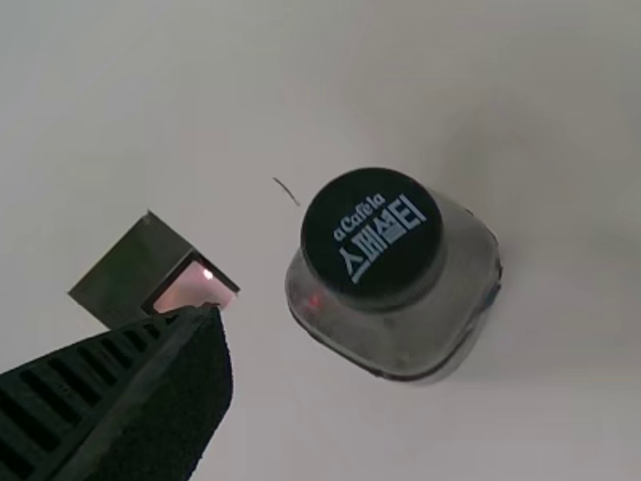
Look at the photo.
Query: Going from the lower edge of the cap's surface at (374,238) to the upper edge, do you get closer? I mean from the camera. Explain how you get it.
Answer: Normal (right, down, forward): (-0.22, -0.28, -0.94)
Result: nope
